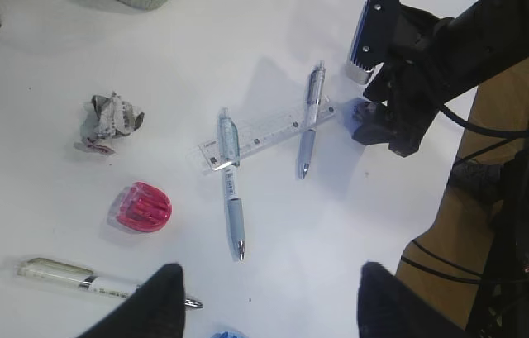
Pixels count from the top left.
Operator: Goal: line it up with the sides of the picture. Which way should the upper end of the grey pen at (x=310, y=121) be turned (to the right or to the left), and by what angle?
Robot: Turn it 9° left
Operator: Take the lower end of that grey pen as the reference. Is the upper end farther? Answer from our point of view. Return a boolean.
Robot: True
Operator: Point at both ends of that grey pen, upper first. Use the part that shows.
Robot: (x=319, y=61) and (x=301, y=178)
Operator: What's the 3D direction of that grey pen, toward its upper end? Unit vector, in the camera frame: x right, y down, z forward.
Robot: [0.17, -0.90, 0.40]
